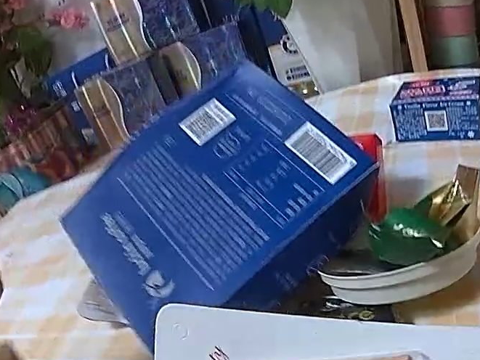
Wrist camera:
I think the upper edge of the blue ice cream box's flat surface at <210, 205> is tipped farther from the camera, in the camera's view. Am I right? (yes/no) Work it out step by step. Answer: Normal (right, down, forward): [-0.21, -0.50, -0.84]
Result: yes
